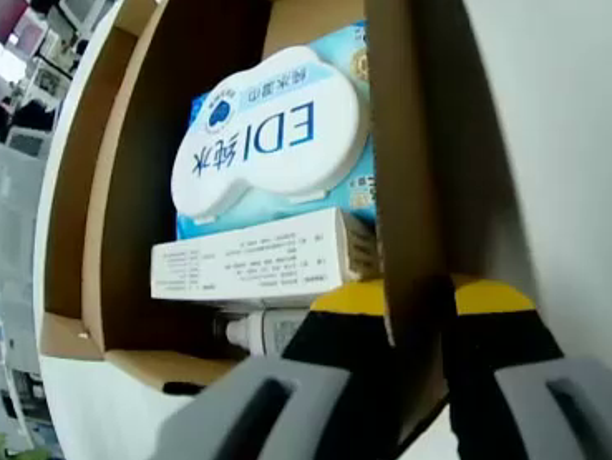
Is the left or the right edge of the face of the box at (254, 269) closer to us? Right.
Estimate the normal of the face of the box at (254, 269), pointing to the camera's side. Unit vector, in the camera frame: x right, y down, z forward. x=-0.57, y=-0.18, z=-0.80
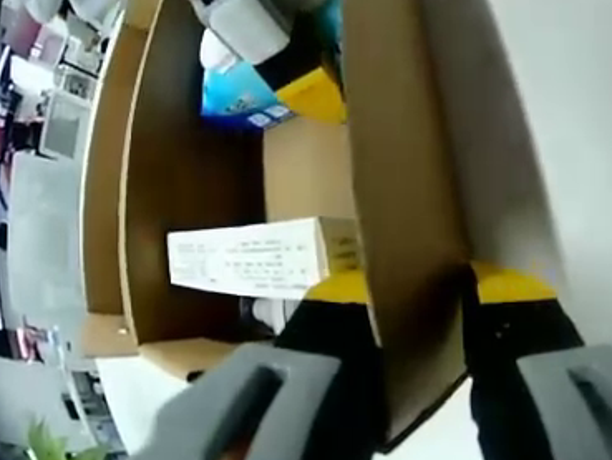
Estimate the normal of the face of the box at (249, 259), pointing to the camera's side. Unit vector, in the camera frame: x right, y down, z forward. x=-0.68, y=-0.02, z=-0.73
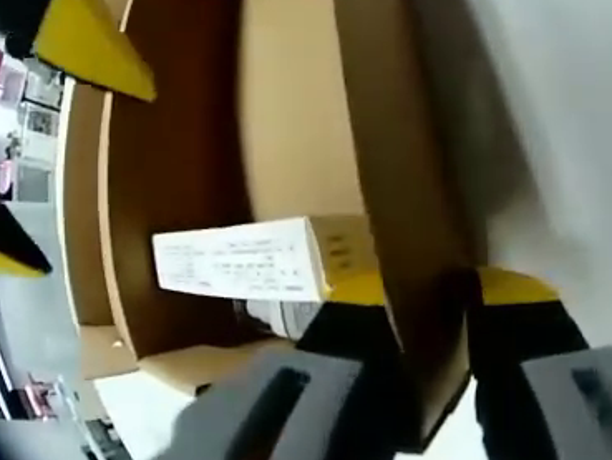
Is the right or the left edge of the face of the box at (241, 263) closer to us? Right.
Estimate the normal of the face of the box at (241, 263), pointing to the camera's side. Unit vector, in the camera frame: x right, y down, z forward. x=-0.63, y=0.04, z=-0.77
